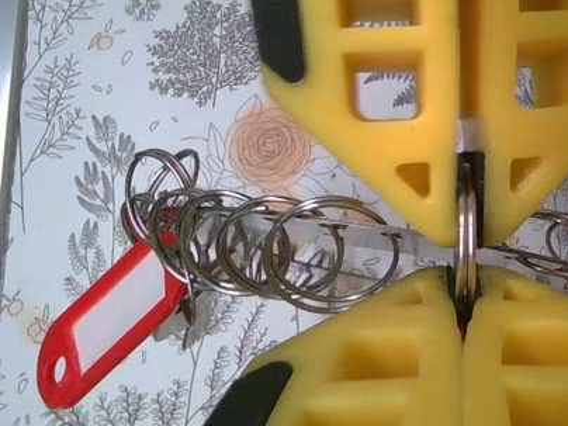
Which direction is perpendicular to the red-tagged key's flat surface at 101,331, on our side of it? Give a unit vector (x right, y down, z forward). [-0.53, -0.15, -0.84]
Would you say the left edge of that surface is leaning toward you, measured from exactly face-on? No.
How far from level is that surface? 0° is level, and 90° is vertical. 22 degrees.
